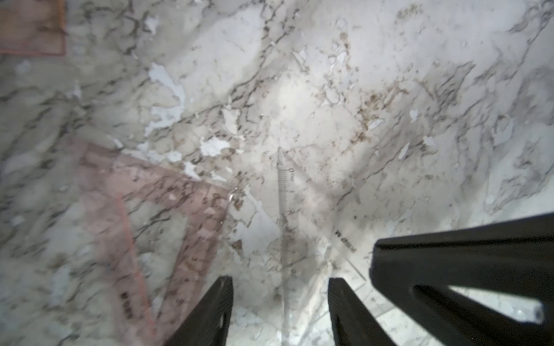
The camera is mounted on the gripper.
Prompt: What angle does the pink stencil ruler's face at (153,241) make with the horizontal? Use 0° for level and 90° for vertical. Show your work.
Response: Normal (right, down, forward): [0.23, 0.06, -0.97]
Up: [0.24, 0.06, -0.97]
Result: 0°

